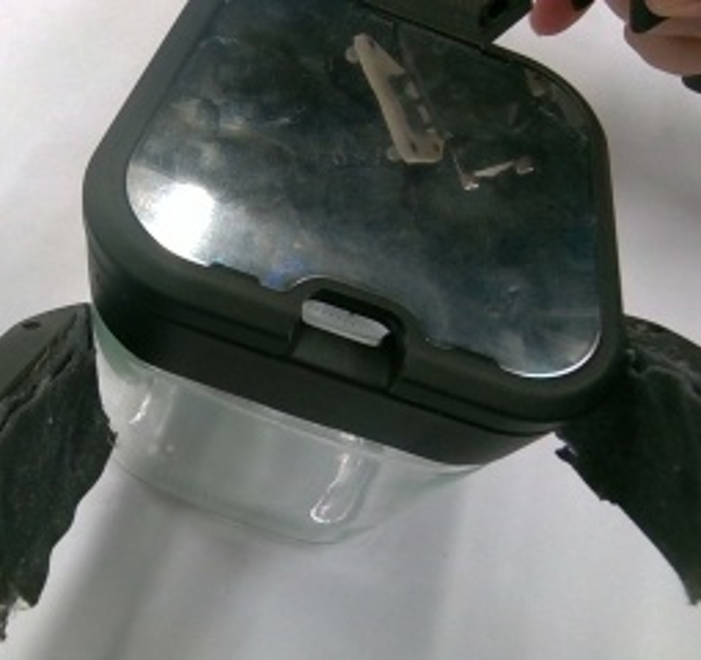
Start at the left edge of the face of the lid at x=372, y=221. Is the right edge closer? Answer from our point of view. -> no
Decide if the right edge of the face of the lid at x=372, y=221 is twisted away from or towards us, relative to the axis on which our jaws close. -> away from us
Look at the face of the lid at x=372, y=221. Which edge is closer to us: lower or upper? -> the lower edge
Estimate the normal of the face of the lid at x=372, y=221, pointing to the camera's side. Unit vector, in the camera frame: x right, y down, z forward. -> [0.31, -0.50, -0.81]
